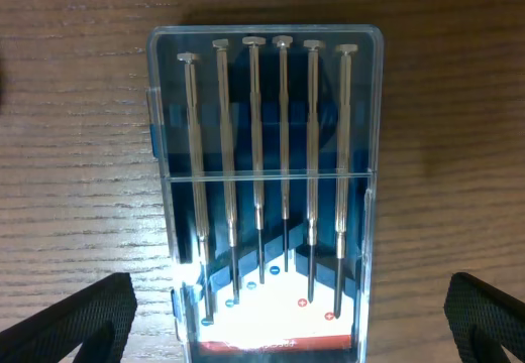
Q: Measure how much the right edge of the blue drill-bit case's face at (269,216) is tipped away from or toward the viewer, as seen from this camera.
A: 0°
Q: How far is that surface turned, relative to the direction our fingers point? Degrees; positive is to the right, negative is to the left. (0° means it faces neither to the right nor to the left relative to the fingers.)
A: 4
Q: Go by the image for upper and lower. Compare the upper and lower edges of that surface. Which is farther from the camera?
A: lower
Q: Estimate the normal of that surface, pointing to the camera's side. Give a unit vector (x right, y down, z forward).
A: (-0.02, 0.30, -0.95)
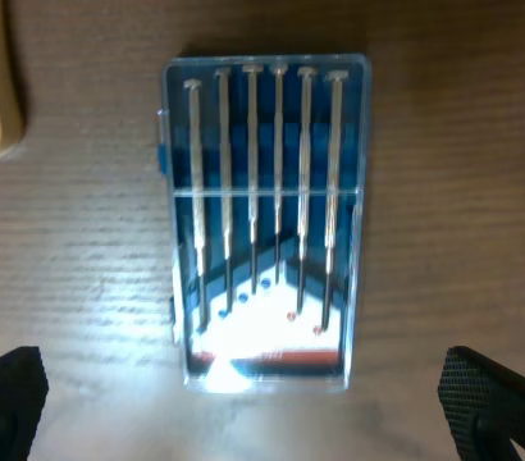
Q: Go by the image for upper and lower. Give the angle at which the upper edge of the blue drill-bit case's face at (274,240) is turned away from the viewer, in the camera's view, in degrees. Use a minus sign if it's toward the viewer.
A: -23
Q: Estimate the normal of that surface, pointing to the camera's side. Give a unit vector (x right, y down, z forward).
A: (0.01, 0.37, -0.93)
